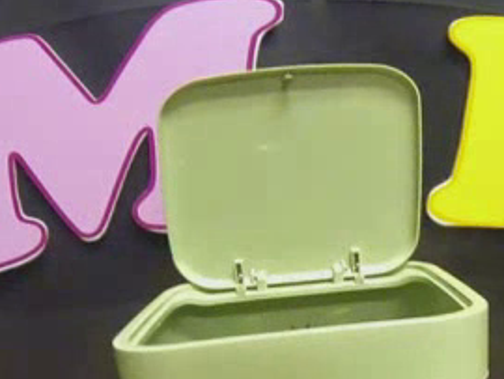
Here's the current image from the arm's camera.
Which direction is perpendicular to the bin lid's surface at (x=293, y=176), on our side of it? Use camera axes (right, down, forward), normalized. [-0.01, -0.02, -1.00]
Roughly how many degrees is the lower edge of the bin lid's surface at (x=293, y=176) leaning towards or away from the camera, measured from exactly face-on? 2 degrees towards the camera
